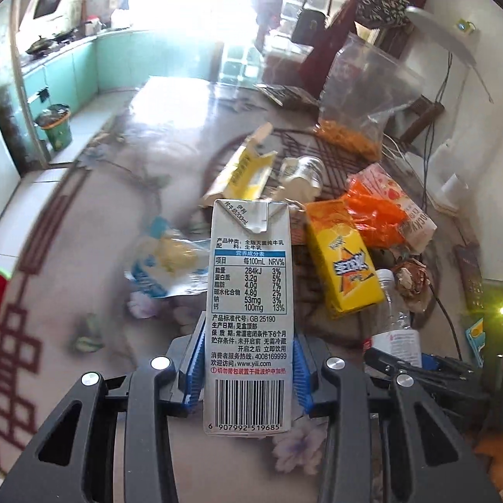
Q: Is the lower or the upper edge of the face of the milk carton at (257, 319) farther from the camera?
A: upper
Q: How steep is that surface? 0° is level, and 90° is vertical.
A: 10°
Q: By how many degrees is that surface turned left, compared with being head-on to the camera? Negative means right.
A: -5
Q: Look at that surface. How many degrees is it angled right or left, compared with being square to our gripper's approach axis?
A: 2° right
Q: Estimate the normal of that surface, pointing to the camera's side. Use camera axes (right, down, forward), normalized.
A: x=0.06, y=-0.43, z=-0.90
